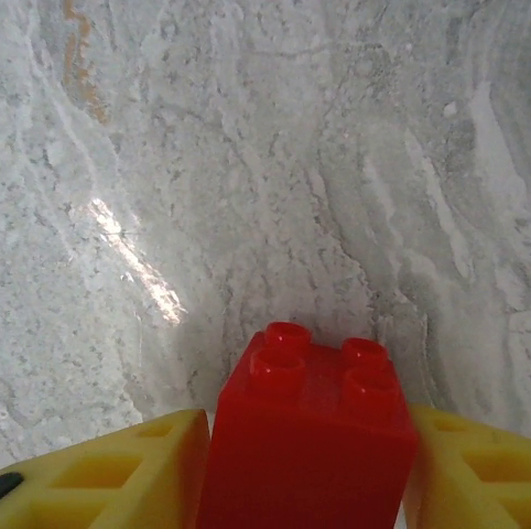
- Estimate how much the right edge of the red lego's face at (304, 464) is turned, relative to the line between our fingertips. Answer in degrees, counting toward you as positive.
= 2
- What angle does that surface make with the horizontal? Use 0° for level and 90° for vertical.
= 4 degrees
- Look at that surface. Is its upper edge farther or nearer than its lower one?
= Nearer
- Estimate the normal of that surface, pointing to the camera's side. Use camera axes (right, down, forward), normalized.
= (-0.10, 0.19, -0.98)
